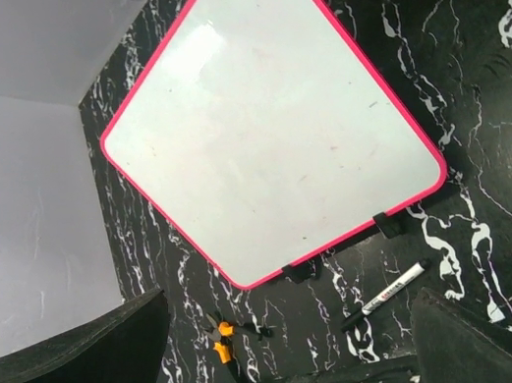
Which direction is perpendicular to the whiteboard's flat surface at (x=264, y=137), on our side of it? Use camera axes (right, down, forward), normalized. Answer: [-0.45, 0.50, -0.74]
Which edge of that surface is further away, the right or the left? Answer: left
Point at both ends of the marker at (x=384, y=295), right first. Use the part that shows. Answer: (x=429, y=260) and (x=341, y=329)
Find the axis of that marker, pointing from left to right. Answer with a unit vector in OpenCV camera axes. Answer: [0.49, -0.67, -0.56]
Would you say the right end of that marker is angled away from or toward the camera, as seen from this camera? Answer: toward
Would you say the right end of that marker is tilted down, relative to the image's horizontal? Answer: no
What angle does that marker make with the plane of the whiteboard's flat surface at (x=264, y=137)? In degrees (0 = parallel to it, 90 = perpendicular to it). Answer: 9°
